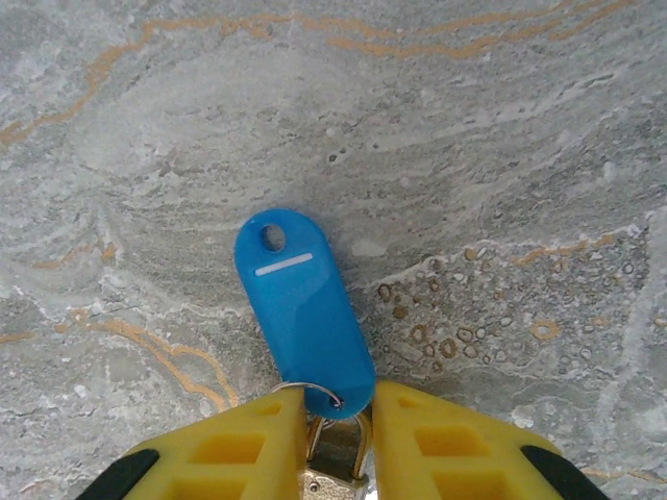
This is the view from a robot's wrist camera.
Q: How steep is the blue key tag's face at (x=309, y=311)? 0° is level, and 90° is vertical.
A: 7°
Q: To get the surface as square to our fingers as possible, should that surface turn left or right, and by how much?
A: turn it right by 7°
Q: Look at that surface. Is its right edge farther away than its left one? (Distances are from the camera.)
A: no
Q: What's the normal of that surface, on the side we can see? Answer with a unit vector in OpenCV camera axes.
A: x=-0.12, y=0.06, z=-0.99
